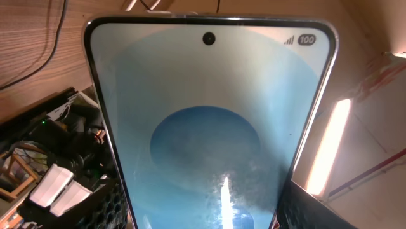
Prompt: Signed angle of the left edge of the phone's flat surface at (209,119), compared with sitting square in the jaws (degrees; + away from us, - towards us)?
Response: 1

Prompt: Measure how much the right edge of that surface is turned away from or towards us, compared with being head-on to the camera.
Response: 0 degrees

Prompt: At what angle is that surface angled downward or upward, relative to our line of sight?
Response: 28 degrees down

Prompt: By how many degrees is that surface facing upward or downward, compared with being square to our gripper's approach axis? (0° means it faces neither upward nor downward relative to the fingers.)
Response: 1 degree down

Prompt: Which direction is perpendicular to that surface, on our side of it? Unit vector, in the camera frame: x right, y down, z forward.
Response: x=-0.03, y=0.45, z=-0.89

